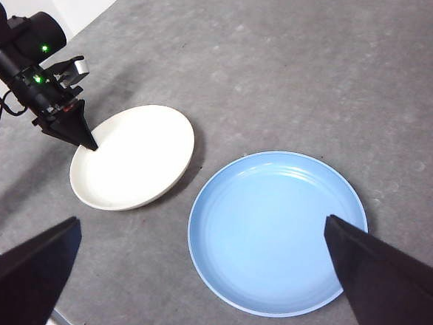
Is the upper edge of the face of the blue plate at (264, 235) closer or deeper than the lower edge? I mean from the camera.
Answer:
Deeper
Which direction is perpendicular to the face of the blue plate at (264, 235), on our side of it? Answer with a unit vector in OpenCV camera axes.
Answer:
(-0.17, -0.56, -0.81)
